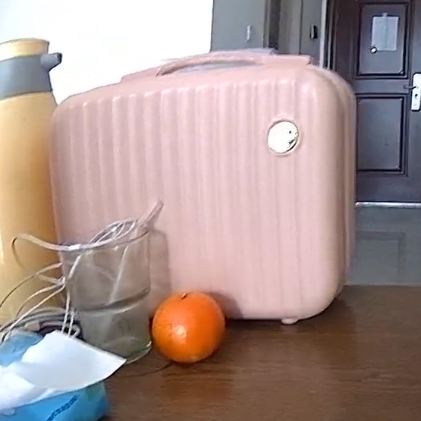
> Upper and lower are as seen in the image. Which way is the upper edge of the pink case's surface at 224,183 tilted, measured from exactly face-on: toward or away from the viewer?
toward
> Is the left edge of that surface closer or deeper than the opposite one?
deeper
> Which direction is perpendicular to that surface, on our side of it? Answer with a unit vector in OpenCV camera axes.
[-0.33, 0.21, -0.92]
